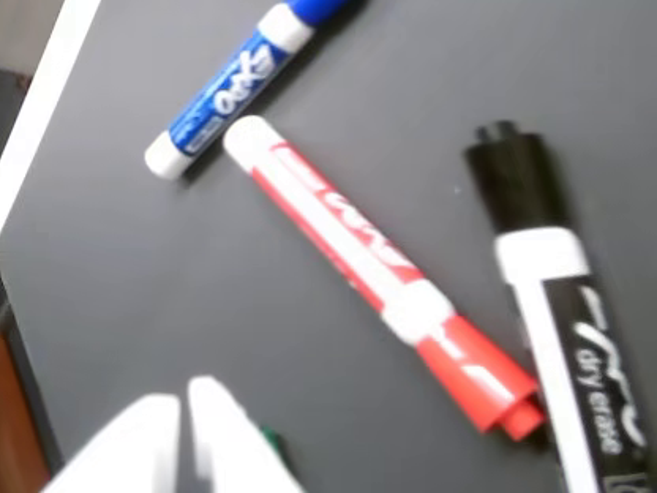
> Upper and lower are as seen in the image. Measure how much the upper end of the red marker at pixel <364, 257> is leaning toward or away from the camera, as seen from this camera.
Away by 26°.
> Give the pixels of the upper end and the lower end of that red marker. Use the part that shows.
<234, 123> and <531, 431>
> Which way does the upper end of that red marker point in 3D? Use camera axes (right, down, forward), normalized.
[-0.60, -0.67, 0.44]
